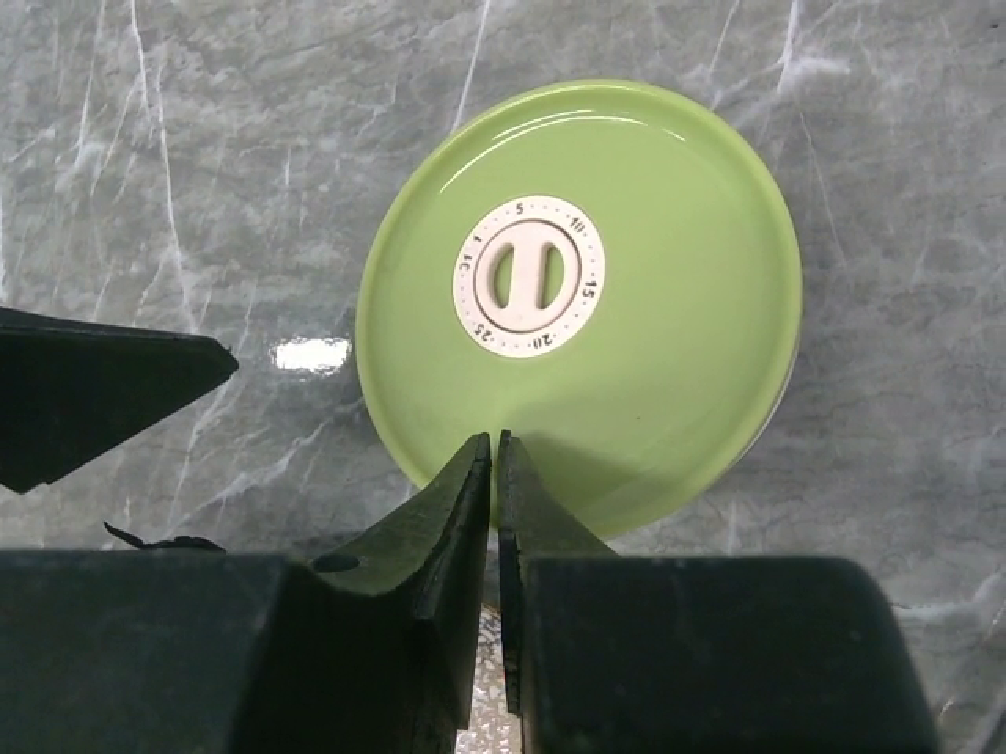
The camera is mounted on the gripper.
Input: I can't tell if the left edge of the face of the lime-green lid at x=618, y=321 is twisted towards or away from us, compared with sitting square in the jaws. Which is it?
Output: away from us
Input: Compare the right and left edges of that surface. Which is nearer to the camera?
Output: the right edge
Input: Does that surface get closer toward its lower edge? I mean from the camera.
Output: yes
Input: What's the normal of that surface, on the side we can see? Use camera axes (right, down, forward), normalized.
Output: x=-0.34, y=-0.14, z=-0.93
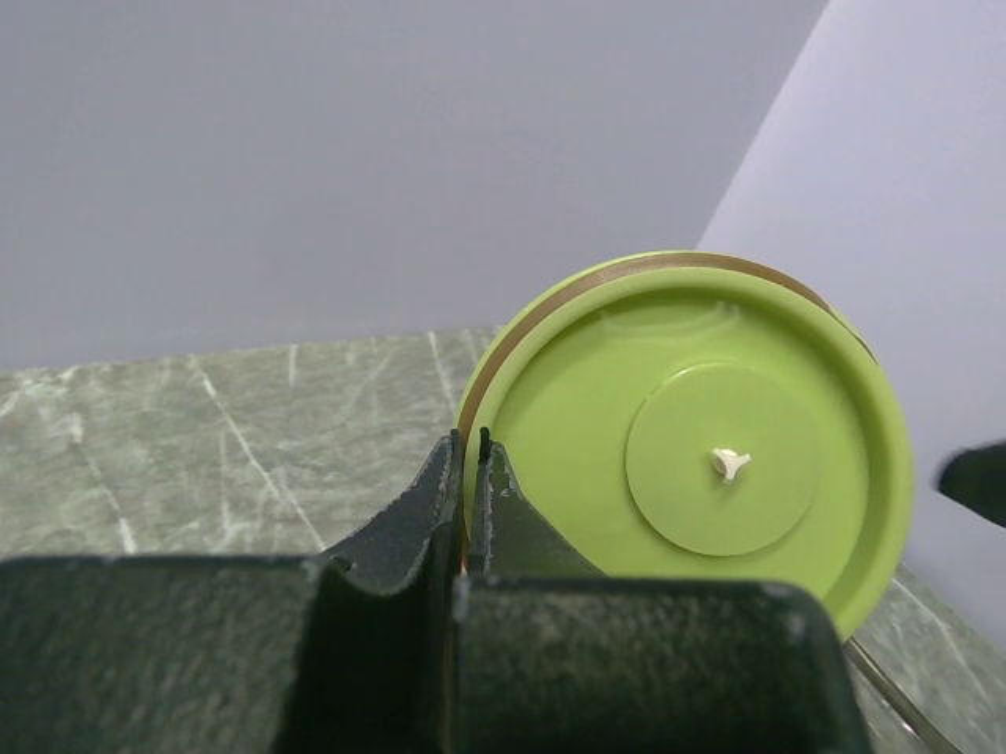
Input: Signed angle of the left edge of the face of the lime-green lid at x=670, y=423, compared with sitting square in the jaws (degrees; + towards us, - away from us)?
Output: 0
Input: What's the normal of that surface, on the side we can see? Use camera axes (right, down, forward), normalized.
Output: x=0.00, y=0.04, z=-1.00
